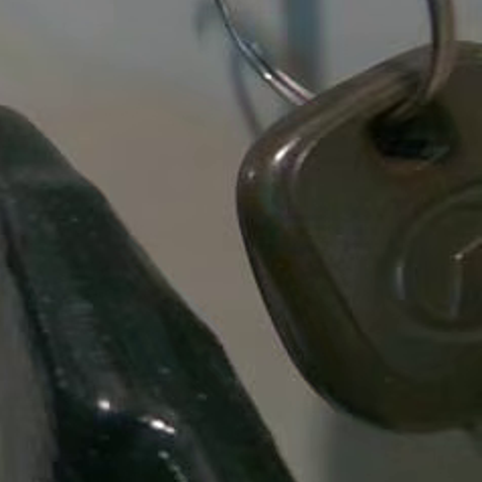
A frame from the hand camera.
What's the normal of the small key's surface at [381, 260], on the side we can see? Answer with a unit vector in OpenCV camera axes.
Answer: [0.45, 0.19, -0.87]
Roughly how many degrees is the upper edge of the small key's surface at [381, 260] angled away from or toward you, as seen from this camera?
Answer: 14° toward.
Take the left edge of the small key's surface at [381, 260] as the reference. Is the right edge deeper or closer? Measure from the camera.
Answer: Deeper.
